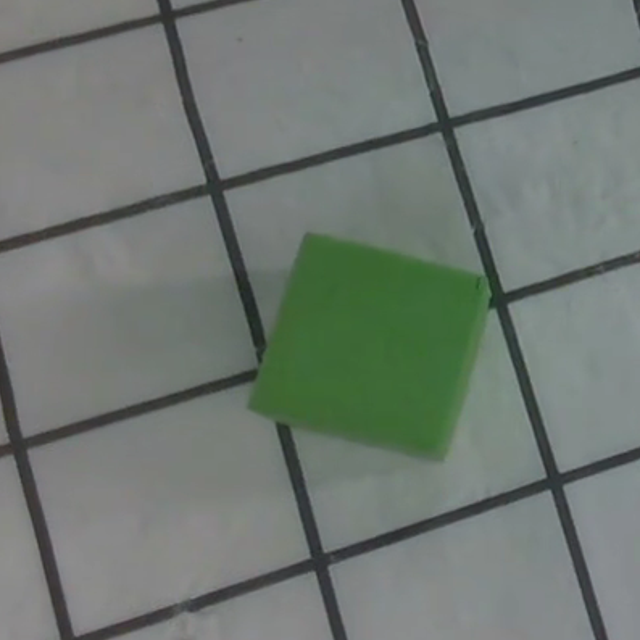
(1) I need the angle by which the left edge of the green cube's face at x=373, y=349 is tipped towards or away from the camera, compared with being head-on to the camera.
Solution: 4° away from the camera.
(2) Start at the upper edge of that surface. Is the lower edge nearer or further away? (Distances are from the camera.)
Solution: Nearer.
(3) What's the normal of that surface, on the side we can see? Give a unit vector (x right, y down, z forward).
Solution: [-0.10, -0.16, -0.98]
